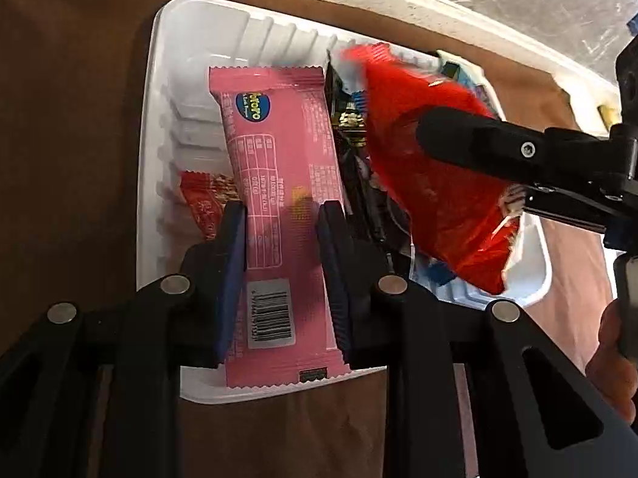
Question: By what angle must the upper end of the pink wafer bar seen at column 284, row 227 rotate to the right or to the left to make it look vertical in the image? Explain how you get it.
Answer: Ends: upper column 283, row 64; lower column 284, row 388
Result: 0 degrees

